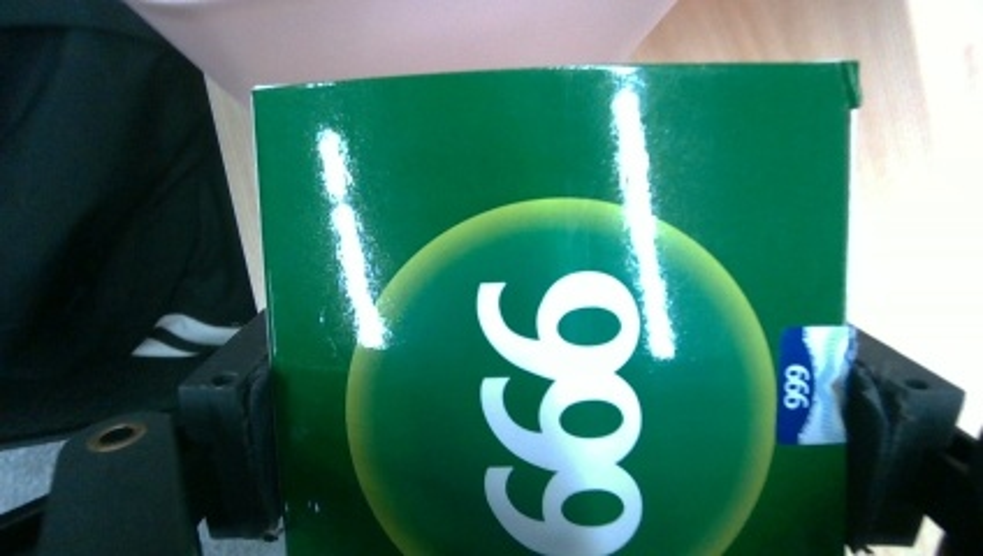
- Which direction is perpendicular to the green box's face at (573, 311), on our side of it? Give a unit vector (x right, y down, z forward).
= x=-0.02, y=0.11, z=-0.99
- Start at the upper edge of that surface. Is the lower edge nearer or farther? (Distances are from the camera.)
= Farther.
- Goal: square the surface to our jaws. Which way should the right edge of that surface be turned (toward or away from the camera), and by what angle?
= Turn it away from the camera by 2 degrees.
